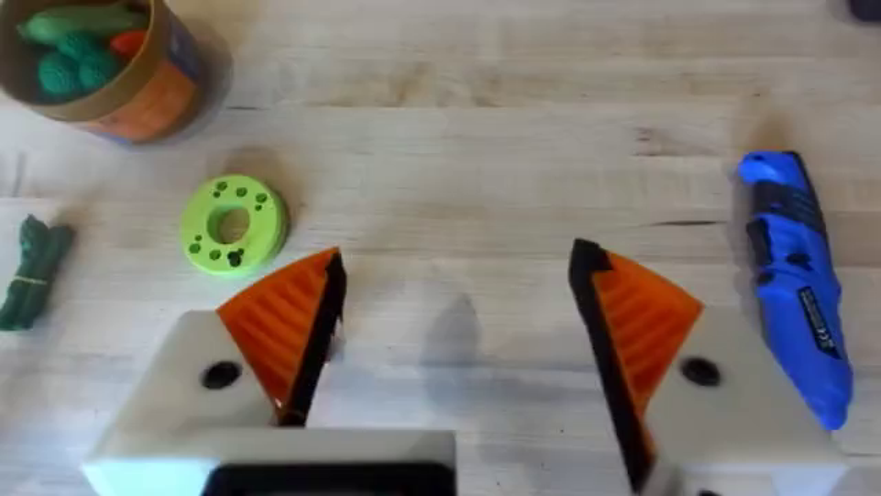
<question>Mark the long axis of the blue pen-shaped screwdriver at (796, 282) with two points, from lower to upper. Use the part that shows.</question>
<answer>(828, 430) and (767, 147)</answer>
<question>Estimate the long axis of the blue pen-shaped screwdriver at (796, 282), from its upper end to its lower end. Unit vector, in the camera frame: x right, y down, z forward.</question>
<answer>(0.02, 0.96, -0.26)</answer>
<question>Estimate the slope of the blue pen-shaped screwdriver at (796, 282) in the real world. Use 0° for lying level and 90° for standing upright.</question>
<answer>3 degrees</answer>
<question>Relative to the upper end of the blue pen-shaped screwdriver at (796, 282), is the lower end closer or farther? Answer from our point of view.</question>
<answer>Closer</answer>
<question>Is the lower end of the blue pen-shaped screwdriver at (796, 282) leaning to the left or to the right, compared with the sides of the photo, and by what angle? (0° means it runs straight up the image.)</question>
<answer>12 degrees right</answer>
